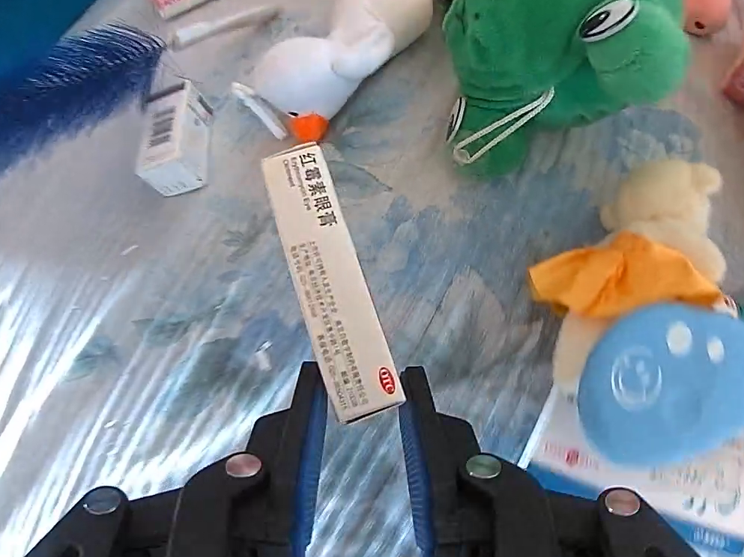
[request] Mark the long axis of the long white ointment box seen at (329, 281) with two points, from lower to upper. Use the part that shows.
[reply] (374, 415) and (287, 147)
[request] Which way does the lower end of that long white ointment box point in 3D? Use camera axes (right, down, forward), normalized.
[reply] x=0.32, y=0.92, z=-0.24
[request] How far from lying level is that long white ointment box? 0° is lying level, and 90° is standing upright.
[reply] 7°
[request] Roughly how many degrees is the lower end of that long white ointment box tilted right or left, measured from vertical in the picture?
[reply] 18° right
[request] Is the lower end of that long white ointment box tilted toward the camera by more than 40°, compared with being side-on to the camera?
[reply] no
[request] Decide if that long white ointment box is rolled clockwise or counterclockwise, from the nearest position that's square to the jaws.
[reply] counterclockwise
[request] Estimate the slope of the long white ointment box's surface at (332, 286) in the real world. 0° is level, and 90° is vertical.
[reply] 10°
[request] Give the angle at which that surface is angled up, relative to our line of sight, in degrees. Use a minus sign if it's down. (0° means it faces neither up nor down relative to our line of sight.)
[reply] 14
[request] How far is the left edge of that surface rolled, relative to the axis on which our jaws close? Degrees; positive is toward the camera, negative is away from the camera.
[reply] -1
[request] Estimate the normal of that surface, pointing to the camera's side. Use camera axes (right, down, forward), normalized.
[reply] x=0.01, y=-0.25, z=-0.97
